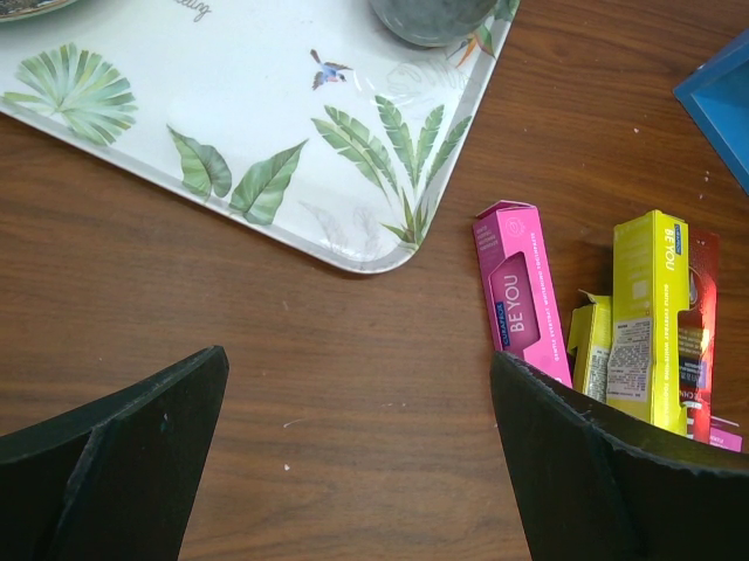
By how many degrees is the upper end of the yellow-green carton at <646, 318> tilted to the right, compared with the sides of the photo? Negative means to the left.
4
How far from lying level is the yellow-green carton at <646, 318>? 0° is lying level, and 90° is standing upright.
5 degrees.
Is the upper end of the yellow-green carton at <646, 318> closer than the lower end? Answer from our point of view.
No.
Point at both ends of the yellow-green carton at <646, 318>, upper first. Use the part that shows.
<653, 210> and <637, 426>
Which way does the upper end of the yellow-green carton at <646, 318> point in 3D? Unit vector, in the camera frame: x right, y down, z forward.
(0.23, -0.93, 0.28)
